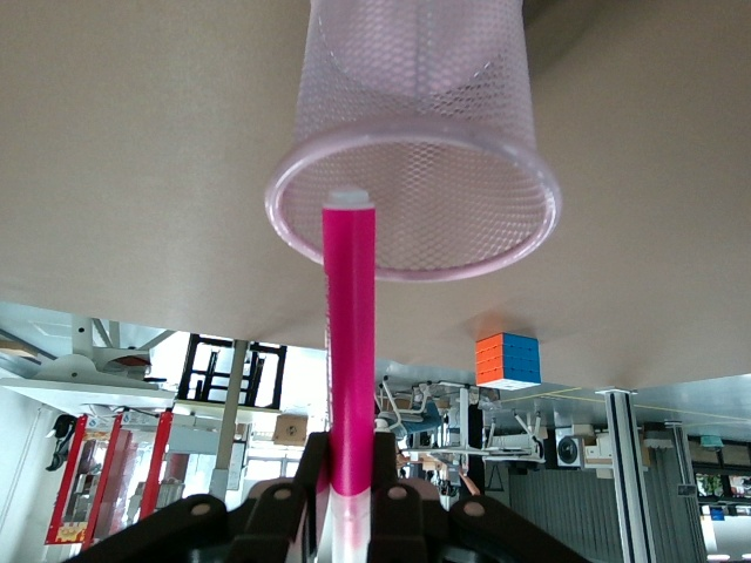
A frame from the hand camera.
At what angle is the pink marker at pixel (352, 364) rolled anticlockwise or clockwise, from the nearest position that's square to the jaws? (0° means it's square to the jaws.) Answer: 3 degrees clockwise
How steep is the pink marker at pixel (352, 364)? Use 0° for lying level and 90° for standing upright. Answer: 42 degrees
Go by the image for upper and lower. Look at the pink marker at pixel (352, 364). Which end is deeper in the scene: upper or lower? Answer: lower
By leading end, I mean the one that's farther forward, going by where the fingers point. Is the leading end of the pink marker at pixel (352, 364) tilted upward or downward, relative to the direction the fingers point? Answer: down
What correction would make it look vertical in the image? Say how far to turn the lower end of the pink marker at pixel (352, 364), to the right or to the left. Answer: 0 degrees
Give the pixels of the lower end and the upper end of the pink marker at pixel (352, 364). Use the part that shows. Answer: (353, 562) and (352, 189)
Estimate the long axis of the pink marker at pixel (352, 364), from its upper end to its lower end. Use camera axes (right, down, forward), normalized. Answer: (-0.02, 0.91, 0.42)
